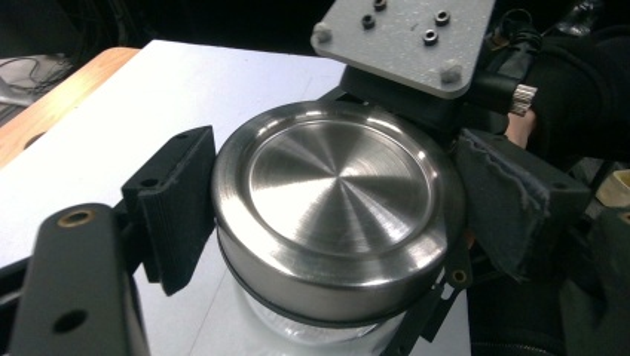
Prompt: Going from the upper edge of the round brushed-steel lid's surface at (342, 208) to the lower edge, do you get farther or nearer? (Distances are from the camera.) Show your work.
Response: Normal (right, down, forward): (0.06, -0.60, -0.80)
Result: Nearer.

